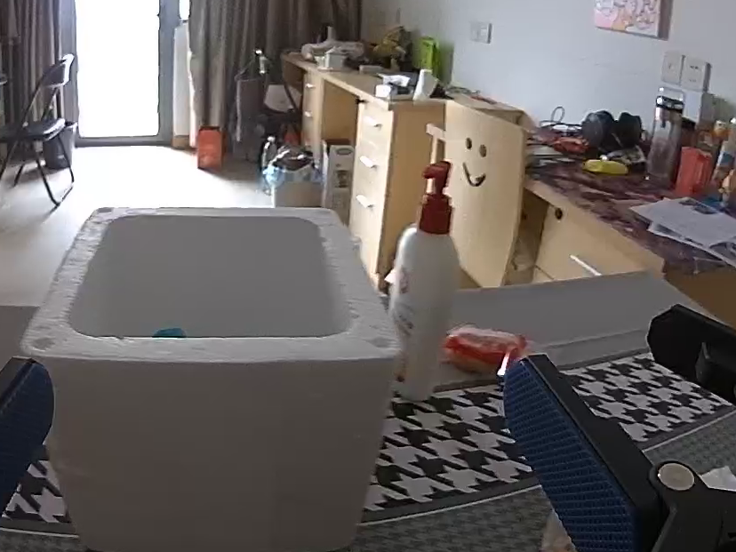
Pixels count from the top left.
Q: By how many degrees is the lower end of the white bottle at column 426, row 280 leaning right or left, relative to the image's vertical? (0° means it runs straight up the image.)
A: Left by 6 deg.
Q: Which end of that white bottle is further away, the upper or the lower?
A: The lower end.
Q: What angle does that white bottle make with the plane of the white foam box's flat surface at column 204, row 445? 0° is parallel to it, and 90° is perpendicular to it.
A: 14 deg.
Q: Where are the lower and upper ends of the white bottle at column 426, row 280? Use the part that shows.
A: column 412, row 399 and column 436, row 160
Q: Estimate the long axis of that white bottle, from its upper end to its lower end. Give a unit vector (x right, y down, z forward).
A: [-0.07, 0.96, 0.25]
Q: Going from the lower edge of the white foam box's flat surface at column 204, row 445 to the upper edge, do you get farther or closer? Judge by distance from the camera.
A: Closer.
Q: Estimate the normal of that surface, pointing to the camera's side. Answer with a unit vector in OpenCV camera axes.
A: [0.24, 0.48, -0.84]
